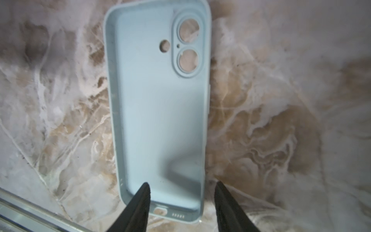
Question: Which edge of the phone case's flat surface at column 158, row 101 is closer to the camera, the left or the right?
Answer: The right edge.

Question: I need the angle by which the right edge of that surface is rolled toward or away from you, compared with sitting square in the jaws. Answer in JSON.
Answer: {"direction": "toward", "degrees": 13}

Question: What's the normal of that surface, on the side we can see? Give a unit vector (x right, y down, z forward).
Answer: (-0.20, 0.20, -0.96)

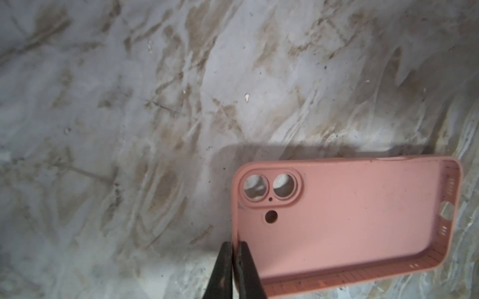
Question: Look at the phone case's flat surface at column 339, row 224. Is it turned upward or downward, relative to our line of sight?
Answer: Down.

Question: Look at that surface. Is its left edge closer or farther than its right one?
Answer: Closer.

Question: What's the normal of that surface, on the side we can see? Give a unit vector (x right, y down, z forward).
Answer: (0.14, 0.11, -0.98)

